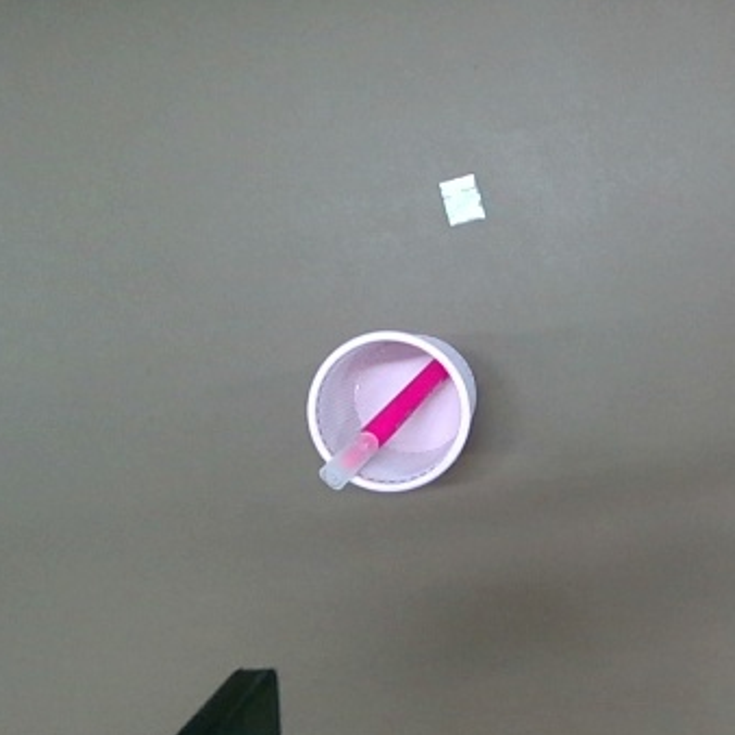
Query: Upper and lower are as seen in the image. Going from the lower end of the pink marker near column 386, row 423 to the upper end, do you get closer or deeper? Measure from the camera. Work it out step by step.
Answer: Ends: upper column 442, row 364; lower column 327, row 484
Axis, lower to upper (right, down, forward): x=0.62, y=-0.61, z=0.49
Result: deeper
